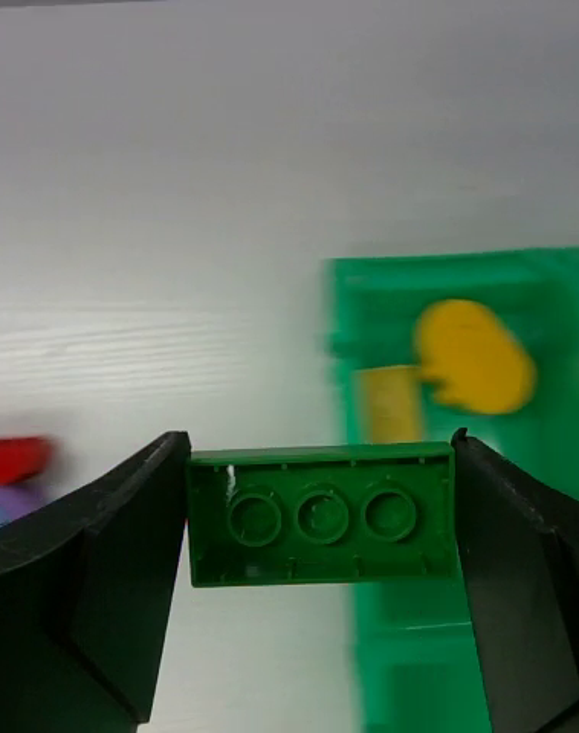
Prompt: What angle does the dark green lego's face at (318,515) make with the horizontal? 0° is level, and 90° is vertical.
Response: 8°

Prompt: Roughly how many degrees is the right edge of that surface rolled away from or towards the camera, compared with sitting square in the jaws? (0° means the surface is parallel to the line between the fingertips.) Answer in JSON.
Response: {"direction": "none", "degrees": 0}

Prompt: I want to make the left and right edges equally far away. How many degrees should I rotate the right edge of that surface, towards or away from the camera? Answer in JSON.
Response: {"turn": "away", "degrees": 1}

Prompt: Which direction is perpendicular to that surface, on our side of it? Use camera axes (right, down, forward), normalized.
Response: [-0.06, 0.01, -1.00]

